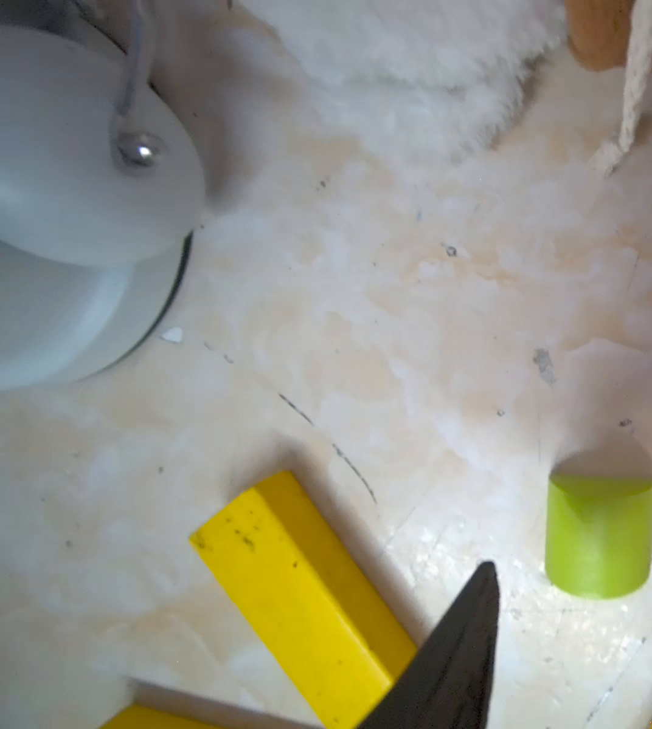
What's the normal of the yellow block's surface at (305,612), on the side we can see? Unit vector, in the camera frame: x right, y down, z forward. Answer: (-0.55, 0.07, -0.83)
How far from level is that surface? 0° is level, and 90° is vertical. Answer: 1 degree
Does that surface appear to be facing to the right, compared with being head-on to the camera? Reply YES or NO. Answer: NO
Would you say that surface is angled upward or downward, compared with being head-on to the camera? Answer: down
